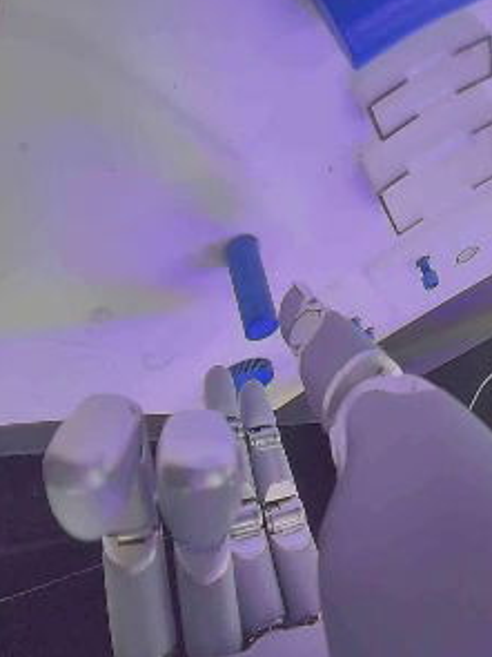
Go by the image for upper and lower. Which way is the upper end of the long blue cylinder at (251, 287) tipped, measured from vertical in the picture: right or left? Left
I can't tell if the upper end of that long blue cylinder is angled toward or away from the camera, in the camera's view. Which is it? Away
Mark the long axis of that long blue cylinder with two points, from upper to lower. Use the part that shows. (237, 236) and (265, 337)
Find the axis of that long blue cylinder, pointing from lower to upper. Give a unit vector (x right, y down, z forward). x=-0.27, y=-0.81, z=0.53
